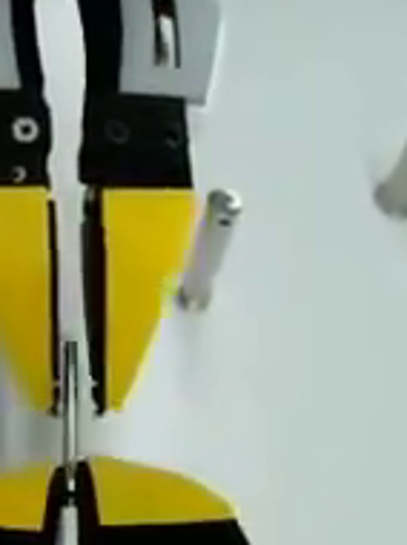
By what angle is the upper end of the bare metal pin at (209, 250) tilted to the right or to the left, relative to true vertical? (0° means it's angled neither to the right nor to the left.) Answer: 0 degrees
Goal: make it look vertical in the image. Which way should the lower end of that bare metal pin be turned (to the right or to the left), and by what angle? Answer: turn it 19 degrees right
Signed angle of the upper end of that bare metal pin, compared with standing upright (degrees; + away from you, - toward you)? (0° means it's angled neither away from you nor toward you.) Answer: -1
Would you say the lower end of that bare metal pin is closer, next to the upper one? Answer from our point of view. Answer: nope
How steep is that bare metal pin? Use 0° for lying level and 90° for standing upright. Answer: 89 degrees
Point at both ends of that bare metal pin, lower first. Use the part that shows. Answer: (188, 310) and (229, 191)
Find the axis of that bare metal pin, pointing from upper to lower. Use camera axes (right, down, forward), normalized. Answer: (-0.20, 0.57, 0.79)
